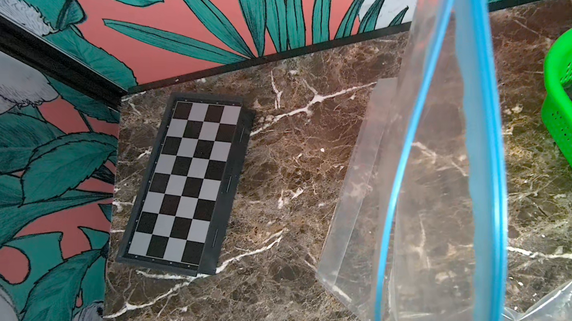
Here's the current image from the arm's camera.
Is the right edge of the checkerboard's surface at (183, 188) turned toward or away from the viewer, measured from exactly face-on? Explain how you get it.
Normal (right, down, forward): (-0.40, -0.33, -0.85)
Result: toward

